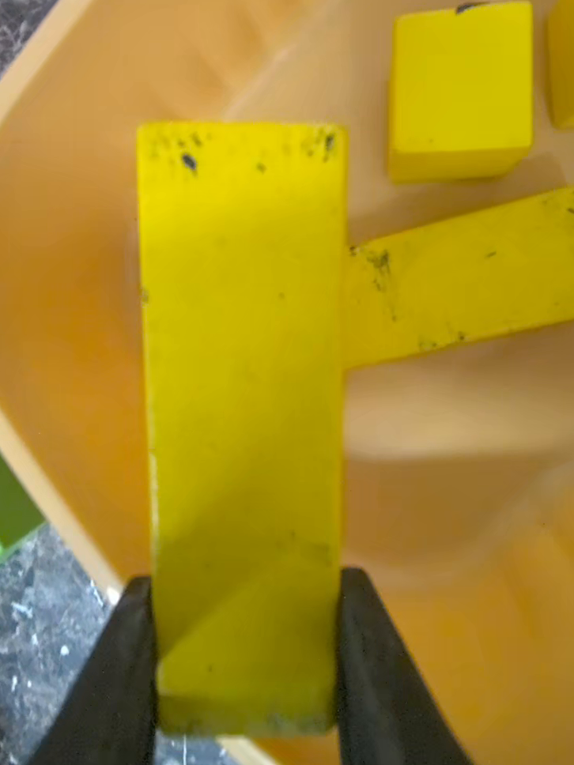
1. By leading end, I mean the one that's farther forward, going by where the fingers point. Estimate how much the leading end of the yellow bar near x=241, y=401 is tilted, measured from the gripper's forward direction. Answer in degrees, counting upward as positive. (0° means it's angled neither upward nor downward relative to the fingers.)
72
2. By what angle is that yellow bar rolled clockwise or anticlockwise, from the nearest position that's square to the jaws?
anticlockwise by 2°
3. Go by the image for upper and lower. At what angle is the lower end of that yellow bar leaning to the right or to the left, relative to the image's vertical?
to the right by 1°
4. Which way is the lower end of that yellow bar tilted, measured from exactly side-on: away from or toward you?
away from me
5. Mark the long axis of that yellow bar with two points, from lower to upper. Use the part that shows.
x=249, y=736 and x=234, y=122
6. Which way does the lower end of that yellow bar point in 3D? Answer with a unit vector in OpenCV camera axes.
(0.01, 0.96, 0.29)
